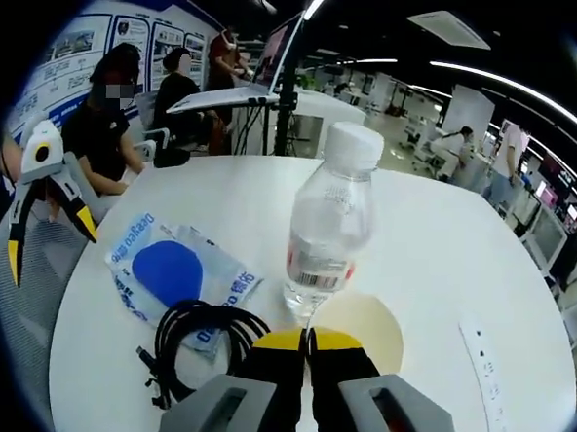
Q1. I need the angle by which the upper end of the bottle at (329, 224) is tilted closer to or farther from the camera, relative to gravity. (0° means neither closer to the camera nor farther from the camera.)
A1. 9 degrees farther from the camera.

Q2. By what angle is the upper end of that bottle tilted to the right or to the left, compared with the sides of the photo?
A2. 18 degrees to the right.

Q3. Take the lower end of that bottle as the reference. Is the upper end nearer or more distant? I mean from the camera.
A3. Nearer.

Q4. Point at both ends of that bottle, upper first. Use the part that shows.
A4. (359, 124) and (296, 322)

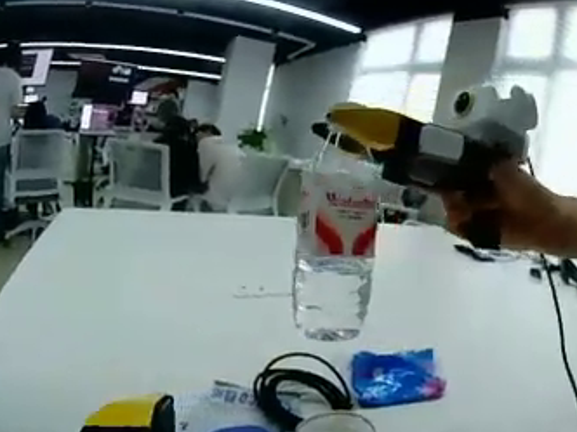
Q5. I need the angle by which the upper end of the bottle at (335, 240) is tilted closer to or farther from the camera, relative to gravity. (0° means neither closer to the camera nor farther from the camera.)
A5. 10 degrees farther from the camera.

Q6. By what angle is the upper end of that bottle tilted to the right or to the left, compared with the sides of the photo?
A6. 7 degrees to the right.

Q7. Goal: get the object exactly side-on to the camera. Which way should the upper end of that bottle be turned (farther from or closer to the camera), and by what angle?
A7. Turn it 6 degrees farther from the camera.

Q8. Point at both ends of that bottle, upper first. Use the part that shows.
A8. (347, 141) and (324, 339)

